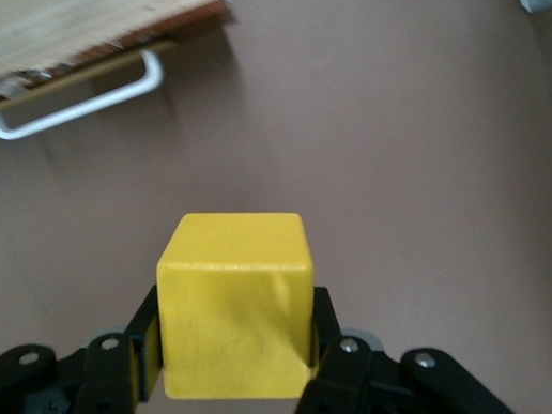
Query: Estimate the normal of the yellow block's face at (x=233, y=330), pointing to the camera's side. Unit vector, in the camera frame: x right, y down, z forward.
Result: (0.03, 0.26, -0.97)
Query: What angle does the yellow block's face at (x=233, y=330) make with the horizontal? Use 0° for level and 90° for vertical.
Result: 5°
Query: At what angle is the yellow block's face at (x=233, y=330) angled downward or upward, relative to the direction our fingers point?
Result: 2° downward
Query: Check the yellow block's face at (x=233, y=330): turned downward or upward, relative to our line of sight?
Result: downward
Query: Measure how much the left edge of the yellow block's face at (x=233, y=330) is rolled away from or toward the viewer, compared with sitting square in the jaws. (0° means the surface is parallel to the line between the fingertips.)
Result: 0°
